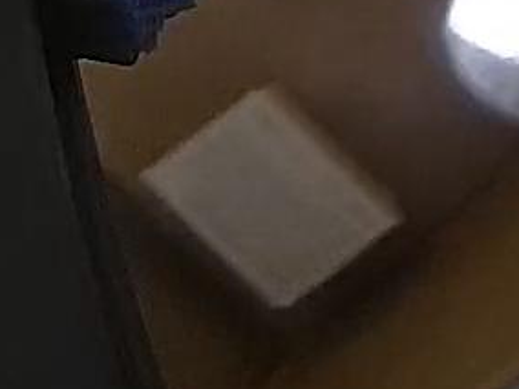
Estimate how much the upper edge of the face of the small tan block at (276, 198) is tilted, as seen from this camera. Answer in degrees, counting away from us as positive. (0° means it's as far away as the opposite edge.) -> -6
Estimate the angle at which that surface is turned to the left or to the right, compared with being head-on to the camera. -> 3 degrees left
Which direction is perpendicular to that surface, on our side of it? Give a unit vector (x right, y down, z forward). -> (-0.07, 0.10, -0.99)
